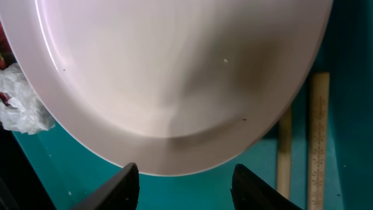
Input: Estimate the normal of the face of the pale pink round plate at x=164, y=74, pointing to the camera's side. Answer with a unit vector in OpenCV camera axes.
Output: (-0.36, 0.34, -0.87)
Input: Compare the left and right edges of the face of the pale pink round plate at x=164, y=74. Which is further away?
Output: The left edge
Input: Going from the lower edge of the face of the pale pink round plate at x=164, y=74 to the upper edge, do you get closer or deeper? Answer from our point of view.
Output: Closer
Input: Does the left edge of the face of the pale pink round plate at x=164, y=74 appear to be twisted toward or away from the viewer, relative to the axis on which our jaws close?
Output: Away from the viewer
